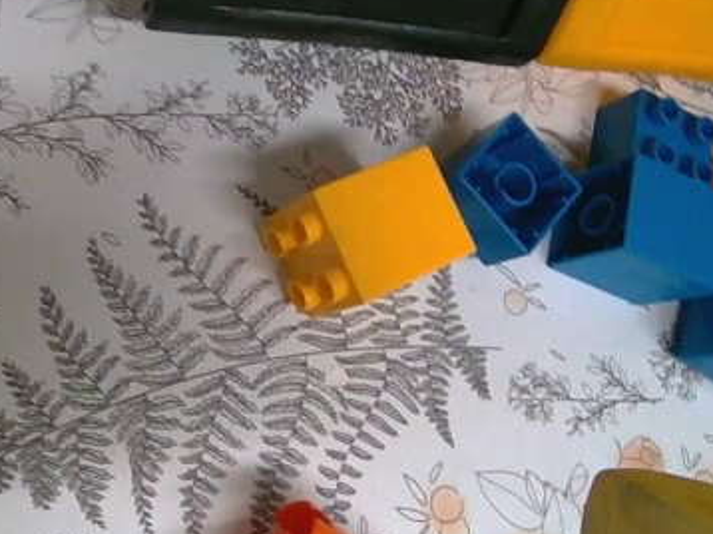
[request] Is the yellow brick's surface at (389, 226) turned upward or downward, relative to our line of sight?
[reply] up
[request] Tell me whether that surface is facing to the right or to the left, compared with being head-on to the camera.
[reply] right
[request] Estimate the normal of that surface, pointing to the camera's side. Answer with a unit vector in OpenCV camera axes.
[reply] x=0.48, y=-0.19, z=-0.86
